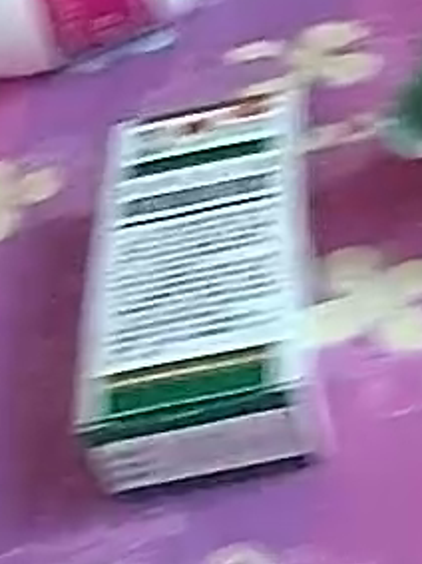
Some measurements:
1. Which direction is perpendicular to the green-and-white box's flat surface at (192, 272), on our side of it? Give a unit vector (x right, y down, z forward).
(-0.25, -0.70, -0.67)
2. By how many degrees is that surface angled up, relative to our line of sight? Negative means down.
47
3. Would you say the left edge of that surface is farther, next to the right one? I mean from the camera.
Yes
